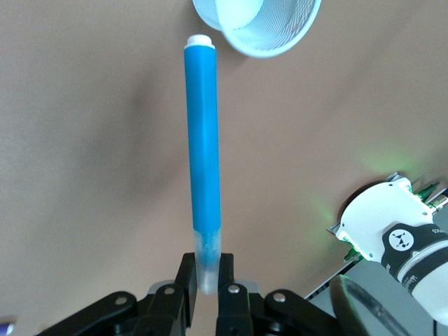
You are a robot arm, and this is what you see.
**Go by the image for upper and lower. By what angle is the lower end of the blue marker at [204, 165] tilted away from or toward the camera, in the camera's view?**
16 deg away

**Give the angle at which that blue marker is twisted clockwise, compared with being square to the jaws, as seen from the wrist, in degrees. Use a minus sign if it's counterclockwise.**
0

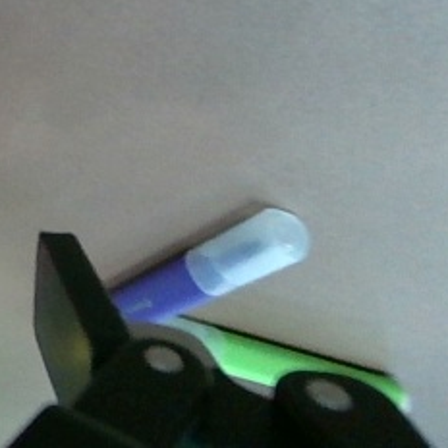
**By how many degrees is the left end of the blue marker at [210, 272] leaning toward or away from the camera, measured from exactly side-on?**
39 deg away

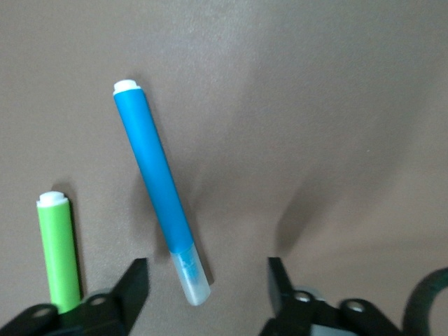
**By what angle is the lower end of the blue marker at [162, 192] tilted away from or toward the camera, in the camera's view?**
13 deg away

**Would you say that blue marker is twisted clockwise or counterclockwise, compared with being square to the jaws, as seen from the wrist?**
Counterclockwise

